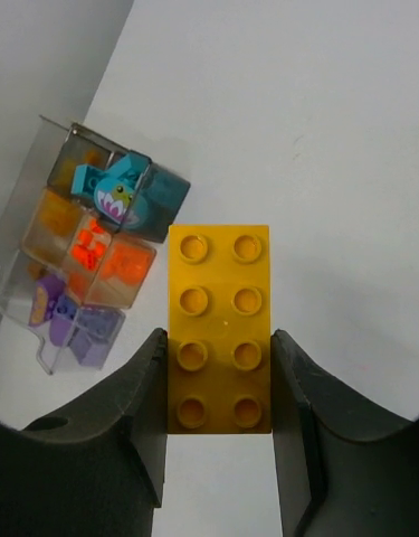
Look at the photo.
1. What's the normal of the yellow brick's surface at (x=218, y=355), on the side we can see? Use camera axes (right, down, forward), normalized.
[0.00, -0.18, -0.98]
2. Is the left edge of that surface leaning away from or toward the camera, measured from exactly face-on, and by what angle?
1° toward
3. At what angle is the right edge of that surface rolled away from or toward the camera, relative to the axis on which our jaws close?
2° away
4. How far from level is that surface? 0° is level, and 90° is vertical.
38°
